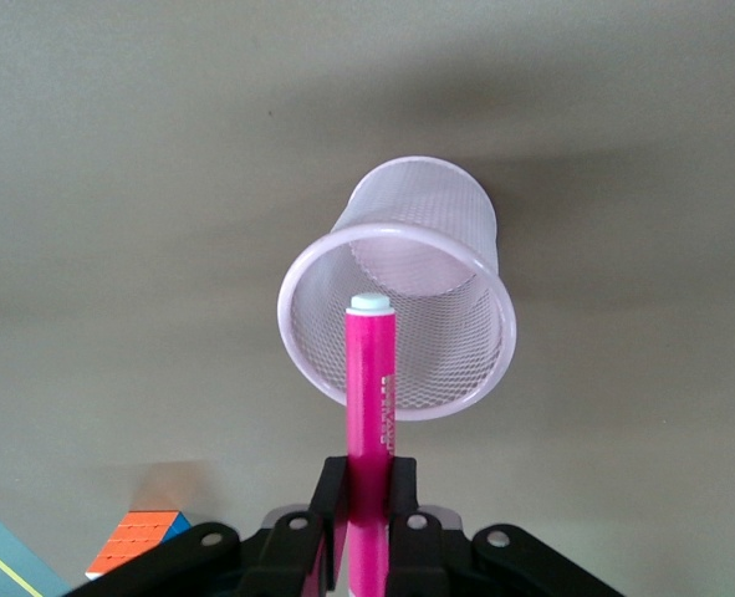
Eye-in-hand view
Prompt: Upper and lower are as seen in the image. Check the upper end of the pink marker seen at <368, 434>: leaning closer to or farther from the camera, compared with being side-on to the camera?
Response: Closer to the camera

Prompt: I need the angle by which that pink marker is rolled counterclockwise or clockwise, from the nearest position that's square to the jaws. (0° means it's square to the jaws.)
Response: 3 degrees clockwise

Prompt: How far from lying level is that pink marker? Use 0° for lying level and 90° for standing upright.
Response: 24 degrees

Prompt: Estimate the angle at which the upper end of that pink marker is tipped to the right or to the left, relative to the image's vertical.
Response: 1 degree to the right

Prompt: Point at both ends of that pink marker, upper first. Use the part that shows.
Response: <371, 294> and <365, 596>

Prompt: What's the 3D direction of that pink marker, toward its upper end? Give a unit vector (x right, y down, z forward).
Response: x=0.02, y=-0.99, z=-0.15

